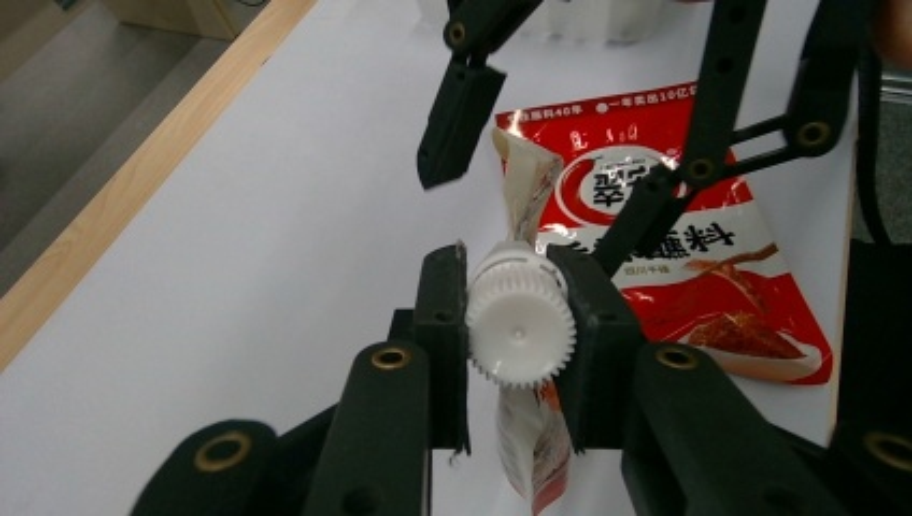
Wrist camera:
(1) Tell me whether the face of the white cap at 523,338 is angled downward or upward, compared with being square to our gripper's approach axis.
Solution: Upward.
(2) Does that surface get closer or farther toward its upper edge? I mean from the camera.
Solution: Closer.
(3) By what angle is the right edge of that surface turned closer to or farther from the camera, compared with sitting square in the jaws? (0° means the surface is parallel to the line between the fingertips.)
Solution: 5° closer to the camera.
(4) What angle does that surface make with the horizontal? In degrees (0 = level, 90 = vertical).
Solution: 35°.
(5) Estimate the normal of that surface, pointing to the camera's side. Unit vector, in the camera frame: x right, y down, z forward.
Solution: [-0.09, 0.11, -0.99]
